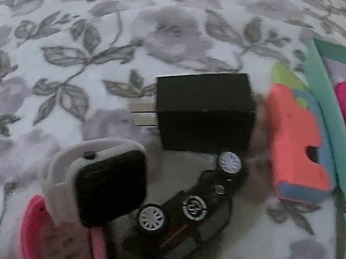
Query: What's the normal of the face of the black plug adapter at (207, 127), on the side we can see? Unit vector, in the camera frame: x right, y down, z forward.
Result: (-0.08, 0.78, -0.62)
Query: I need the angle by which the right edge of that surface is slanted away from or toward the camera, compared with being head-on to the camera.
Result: 1° toward
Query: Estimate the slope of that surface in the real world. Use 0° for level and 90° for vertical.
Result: 88°
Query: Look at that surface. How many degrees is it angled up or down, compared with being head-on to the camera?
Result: 51° down
